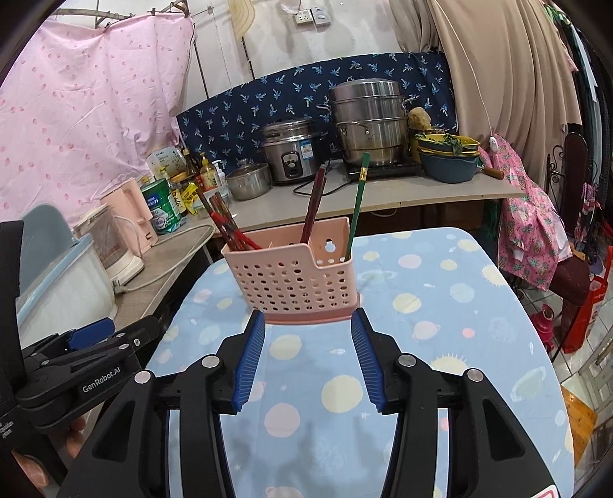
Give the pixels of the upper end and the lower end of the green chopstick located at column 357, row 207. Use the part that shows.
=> column 367, row 152 and column 346, row 261
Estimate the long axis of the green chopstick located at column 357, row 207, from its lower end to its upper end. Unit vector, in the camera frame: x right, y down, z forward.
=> [0.14, -0.93, -0.35]
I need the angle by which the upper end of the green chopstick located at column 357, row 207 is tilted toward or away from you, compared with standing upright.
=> 14° away from me
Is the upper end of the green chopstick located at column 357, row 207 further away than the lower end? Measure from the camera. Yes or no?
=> no
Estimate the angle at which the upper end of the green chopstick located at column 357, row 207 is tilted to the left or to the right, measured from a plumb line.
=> 20° to the right
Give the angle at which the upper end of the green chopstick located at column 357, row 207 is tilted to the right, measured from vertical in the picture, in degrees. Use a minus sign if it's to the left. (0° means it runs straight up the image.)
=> 11
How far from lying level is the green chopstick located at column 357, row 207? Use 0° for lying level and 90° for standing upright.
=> 66°
